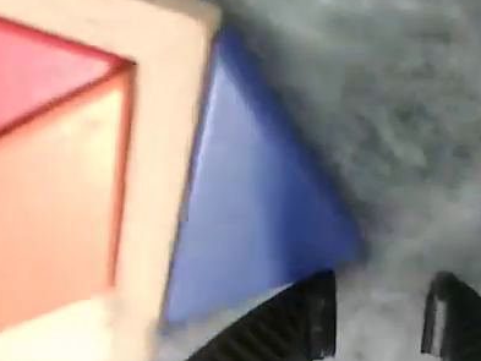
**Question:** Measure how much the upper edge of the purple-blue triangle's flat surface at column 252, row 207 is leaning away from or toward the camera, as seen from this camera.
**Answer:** 38° toward

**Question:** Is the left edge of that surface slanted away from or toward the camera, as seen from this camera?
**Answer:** Away

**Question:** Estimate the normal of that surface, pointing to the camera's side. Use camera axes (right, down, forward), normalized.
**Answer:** x=-0.16, y=0.57, z=-0.81

